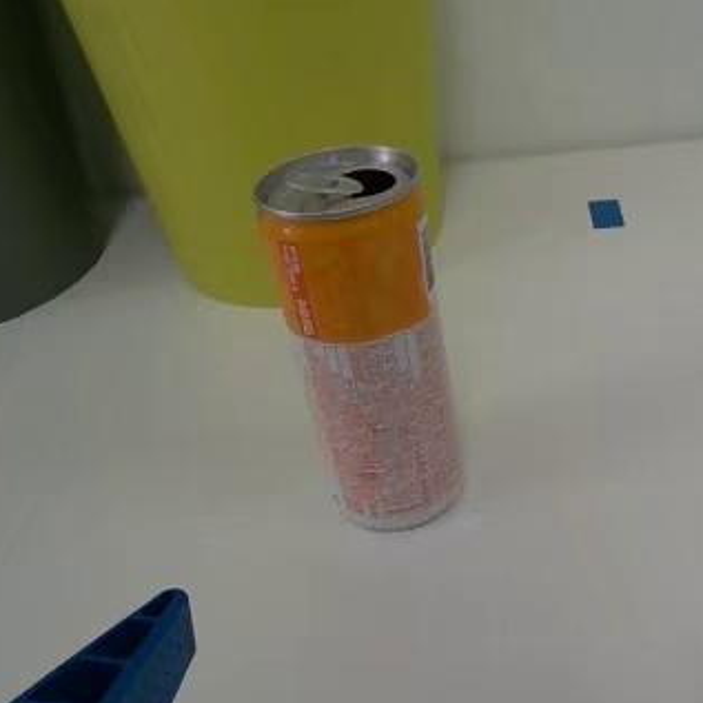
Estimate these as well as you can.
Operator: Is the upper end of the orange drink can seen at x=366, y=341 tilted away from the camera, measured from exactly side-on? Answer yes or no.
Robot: No
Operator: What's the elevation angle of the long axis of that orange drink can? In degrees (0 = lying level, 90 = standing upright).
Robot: 88°
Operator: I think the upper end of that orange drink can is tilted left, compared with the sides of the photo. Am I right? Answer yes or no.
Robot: Yes
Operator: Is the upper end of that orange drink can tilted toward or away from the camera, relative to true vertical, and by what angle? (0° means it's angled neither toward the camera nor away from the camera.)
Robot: 1° away from the camera
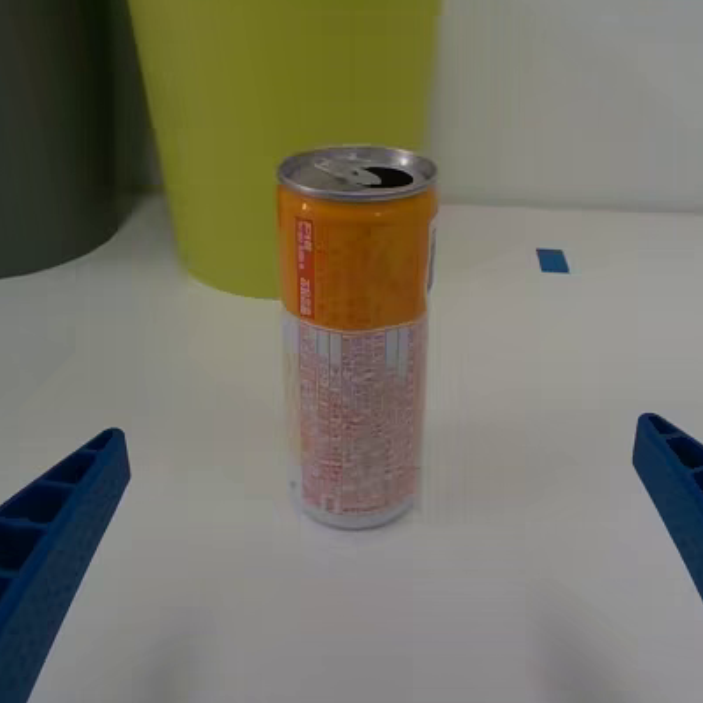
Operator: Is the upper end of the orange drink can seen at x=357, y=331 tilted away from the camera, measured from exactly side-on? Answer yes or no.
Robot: No
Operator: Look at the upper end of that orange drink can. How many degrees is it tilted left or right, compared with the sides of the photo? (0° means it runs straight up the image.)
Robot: 1° right
